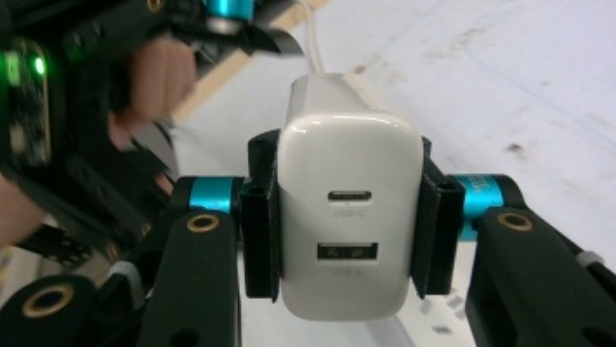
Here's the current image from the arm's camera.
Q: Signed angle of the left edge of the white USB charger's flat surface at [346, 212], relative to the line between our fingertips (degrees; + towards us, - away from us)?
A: 1
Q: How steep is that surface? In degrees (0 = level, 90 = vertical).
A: 60 degrees
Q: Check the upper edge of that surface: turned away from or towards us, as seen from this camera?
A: towards us
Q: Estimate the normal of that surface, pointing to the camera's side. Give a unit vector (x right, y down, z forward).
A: (0.05, 0.36, -0.93)
